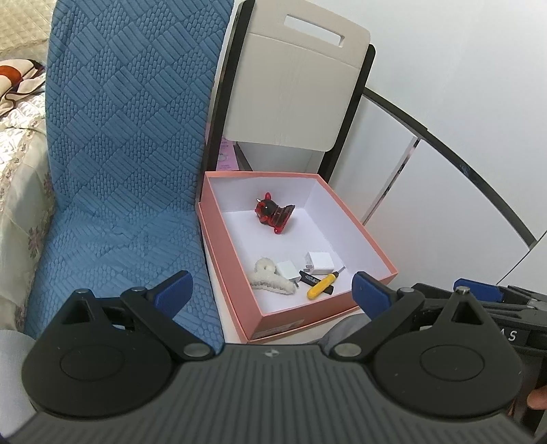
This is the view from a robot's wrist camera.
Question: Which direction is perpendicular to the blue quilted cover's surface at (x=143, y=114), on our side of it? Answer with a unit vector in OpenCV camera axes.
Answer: (0.32, 0.61, -0.73)

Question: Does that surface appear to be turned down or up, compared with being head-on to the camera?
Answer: down

